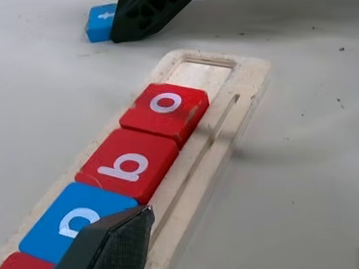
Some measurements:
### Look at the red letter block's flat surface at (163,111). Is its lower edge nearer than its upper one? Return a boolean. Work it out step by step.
Normal (right, down, forward): (-0.21, -0.73, -0.65)
Result: True

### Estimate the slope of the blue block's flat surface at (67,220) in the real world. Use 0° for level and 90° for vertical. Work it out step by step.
Normal (right, down, forward): (-0.20, -0.76, -0.62)
Up: (-0.19, -0.74, -0.64)
Result: 2 degrees

